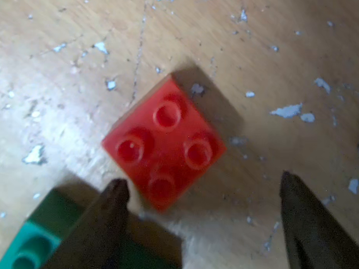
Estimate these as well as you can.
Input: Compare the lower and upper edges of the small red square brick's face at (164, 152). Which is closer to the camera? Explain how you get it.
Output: Normal (right, down, forward): [0.01, 0.26, -0.97]
Result: upper
